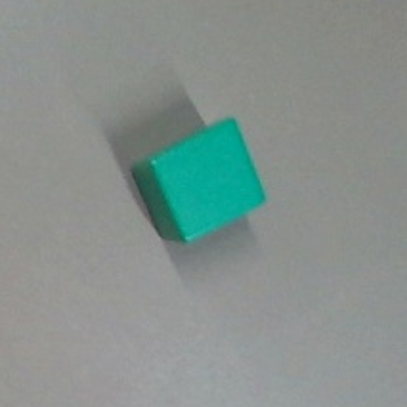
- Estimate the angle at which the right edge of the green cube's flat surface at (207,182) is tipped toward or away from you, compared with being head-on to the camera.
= Away by 21°.
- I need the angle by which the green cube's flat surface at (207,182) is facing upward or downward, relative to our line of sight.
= Down by 2°.
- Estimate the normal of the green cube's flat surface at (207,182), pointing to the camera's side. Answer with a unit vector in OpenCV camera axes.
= (0.35, 0.05, -0.93)
